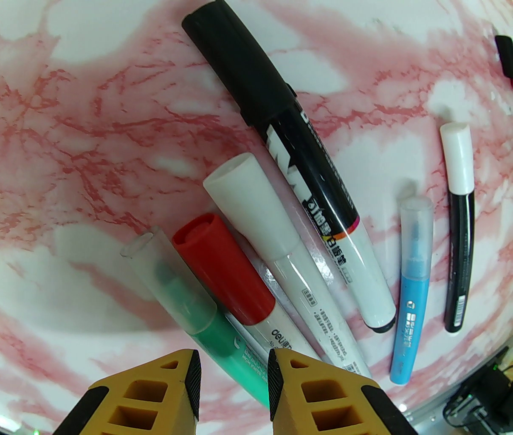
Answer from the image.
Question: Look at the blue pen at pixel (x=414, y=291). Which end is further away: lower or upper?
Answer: Lower

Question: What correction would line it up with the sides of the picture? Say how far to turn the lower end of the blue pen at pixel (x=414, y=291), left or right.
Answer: Turn it 7° right

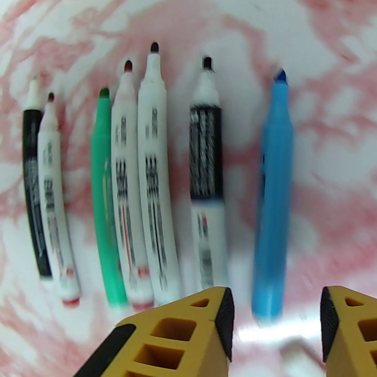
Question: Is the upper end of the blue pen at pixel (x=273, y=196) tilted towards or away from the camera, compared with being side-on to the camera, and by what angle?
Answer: 5° towards

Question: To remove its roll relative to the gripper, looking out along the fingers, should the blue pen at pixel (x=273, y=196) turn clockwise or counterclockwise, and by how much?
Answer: Turn it 4° counterclockwise

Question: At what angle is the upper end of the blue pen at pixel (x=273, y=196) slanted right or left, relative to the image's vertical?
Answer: 3° right

